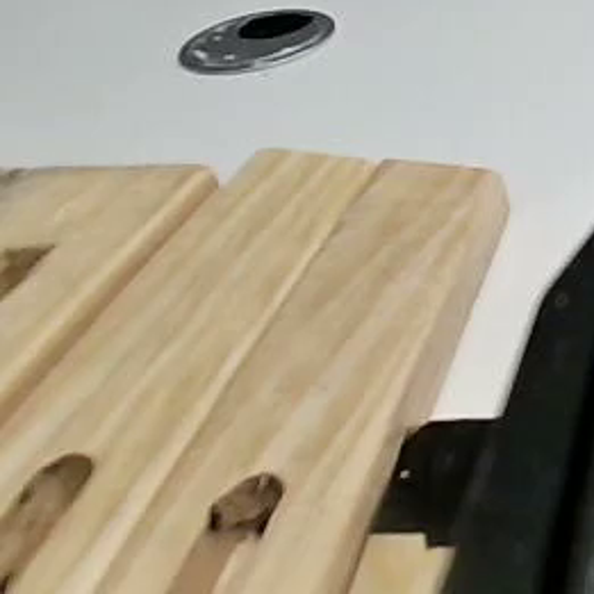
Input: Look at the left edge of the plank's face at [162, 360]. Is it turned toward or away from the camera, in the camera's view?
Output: away from the camera
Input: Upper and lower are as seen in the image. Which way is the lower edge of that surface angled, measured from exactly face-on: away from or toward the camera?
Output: toward the camera
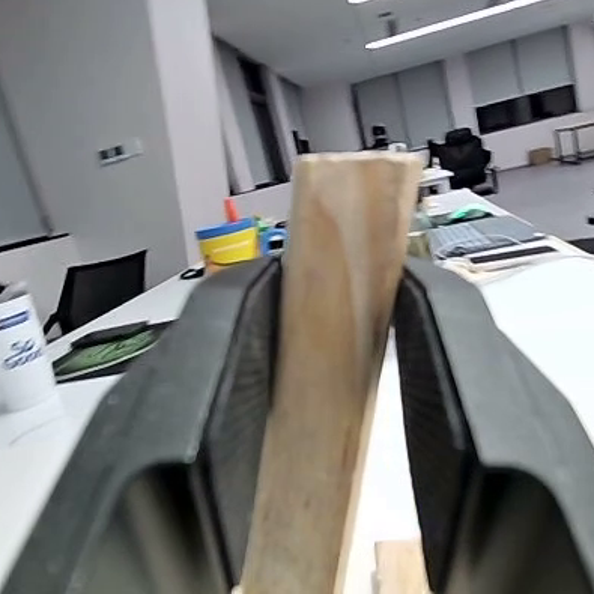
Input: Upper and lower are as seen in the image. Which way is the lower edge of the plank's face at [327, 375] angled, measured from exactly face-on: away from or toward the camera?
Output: away from the camera
